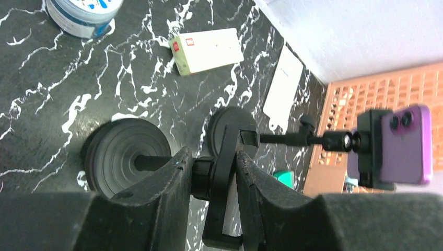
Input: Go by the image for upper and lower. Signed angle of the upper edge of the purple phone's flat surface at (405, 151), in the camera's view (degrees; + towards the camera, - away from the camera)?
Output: -6
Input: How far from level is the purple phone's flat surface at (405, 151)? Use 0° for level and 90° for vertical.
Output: 47°
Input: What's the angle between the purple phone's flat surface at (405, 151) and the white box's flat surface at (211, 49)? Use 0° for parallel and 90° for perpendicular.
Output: 47°
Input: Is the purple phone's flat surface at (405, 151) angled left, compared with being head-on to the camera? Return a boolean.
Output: True
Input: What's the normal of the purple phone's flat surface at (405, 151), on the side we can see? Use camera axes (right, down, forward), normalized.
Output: x=-0.99, y=-0.08, z=0.08
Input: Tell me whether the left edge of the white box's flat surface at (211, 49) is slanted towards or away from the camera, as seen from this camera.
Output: Towards
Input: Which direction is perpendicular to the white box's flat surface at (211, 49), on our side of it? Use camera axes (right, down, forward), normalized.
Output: x=0.63, y=-0.03, z=-0.78
